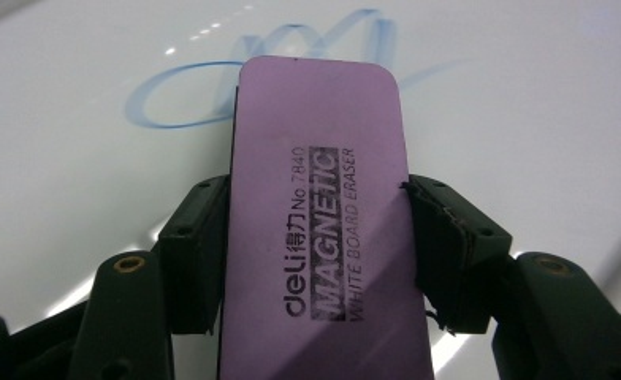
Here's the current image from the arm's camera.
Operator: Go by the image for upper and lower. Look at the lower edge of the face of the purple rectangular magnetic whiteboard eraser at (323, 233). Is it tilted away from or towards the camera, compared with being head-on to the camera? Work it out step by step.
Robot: Normal (right, down, forward): (0.15, -0.34, -0.93)
Result: Towards
